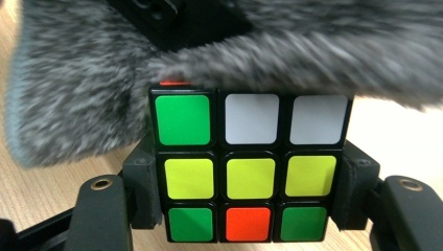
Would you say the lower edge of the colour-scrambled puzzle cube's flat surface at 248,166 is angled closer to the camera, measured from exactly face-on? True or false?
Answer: False.
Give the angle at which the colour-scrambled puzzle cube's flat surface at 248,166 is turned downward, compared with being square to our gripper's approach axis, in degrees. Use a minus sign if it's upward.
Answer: 0
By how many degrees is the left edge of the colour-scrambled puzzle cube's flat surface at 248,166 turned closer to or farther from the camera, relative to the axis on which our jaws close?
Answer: 0 degrees.
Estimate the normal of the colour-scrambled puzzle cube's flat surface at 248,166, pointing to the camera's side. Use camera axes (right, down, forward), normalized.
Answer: x=0.01, y=0.31, z=-0.95
